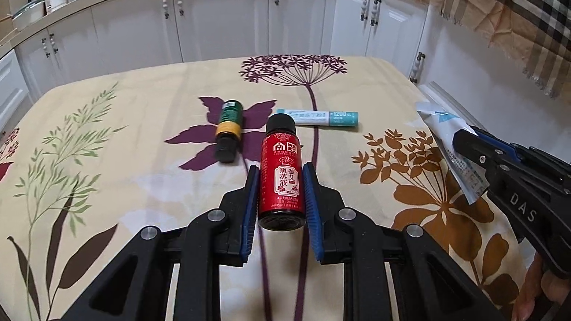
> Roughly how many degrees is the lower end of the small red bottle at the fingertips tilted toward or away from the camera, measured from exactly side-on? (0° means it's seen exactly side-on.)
36° toward
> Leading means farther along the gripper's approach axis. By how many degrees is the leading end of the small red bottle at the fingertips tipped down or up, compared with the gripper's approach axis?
27° up
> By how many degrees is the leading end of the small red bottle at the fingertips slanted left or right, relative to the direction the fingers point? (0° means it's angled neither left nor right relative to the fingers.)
2° left
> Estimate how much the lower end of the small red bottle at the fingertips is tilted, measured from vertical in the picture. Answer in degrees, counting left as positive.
-2
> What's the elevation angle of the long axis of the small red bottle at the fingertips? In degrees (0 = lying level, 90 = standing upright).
3°
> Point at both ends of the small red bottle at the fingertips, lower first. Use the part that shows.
column 283, row 230 and column 279, row 113
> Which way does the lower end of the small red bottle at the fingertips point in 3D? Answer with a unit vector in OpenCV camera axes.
x=0.04, y=0.81, z=-0.59
